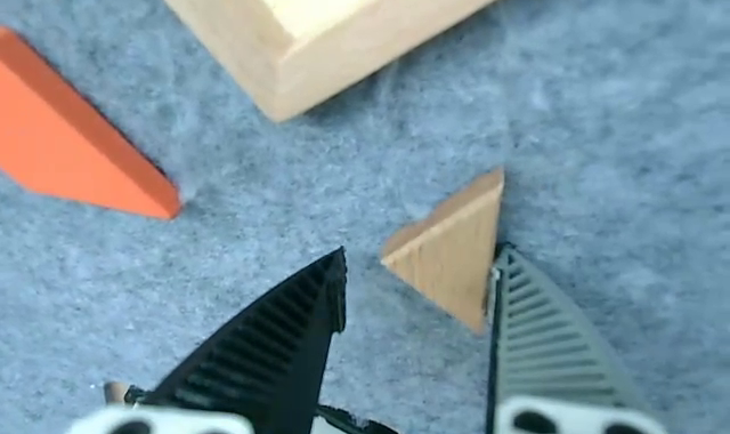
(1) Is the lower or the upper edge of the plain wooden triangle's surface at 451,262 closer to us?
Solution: the upper edge
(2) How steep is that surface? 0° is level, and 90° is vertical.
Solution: 5°
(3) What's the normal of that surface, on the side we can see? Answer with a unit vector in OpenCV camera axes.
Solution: (-0.13, 0.60, -0.79)
